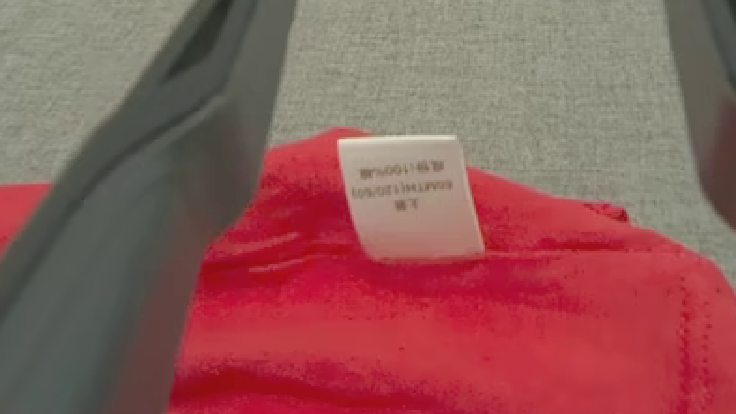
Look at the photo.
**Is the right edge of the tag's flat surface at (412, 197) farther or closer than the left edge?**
closer

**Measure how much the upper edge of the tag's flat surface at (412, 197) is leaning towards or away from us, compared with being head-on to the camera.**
43° towards

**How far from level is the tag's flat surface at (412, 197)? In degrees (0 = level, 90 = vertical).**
86°

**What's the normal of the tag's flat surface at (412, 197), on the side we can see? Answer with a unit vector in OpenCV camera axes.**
(-0.15, 0.68, -0.71)

